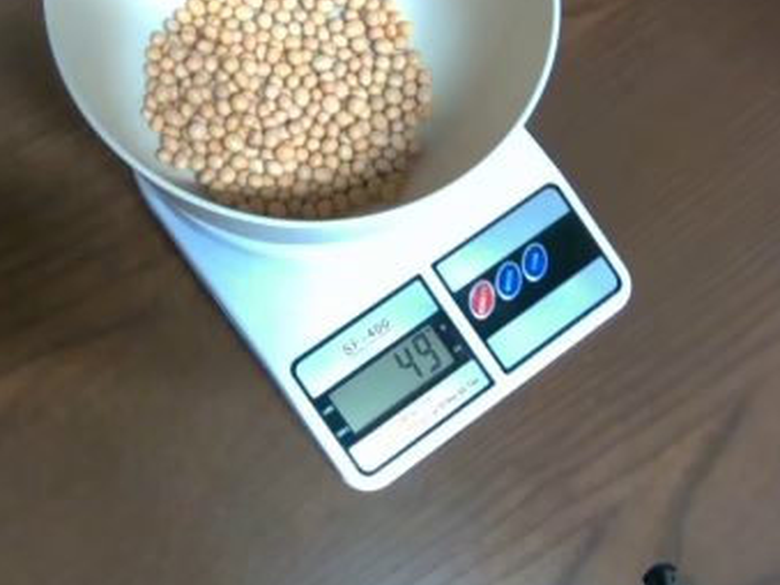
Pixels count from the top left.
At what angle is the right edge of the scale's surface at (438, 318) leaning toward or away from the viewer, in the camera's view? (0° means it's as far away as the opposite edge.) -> 19° away
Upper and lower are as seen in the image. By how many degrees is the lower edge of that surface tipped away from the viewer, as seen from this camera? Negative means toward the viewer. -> -9
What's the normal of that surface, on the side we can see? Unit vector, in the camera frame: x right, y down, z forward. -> x=0.26, y=-0.18, z=-0.95
